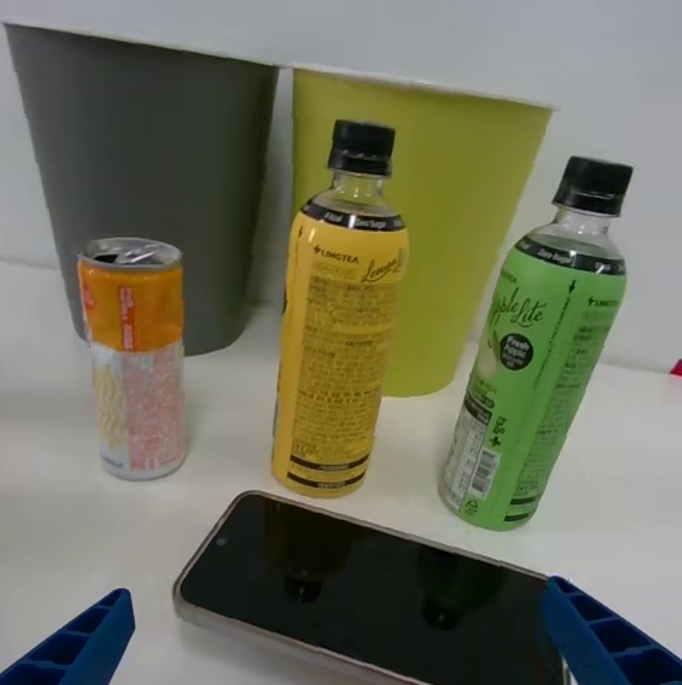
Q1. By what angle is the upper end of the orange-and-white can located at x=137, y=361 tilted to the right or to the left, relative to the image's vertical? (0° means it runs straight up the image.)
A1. To the left by 4 degrees.

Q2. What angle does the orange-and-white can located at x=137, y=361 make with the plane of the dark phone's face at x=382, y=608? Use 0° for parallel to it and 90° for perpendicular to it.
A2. 89 degrees.

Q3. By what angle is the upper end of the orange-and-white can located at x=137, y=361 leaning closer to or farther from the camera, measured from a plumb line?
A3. 0 degrees.

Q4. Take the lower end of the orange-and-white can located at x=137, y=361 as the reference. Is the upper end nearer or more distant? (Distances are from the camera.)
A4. Nearer.

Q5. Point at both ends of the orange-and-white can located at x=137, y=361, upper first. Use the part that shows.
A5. x=128, y=237 and x=146, y=478

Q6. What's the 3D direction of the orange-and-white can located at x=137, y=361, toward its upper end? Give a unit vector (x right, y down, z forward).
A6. [0.12, -0.92, -0.38]

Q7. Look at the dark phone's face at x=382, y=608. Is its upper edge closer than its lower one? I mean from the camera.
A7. Nope.

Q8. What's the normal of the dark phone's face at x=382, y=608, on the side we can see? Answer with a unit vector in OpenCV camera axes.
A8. [0.13, -0.91, -0.39]

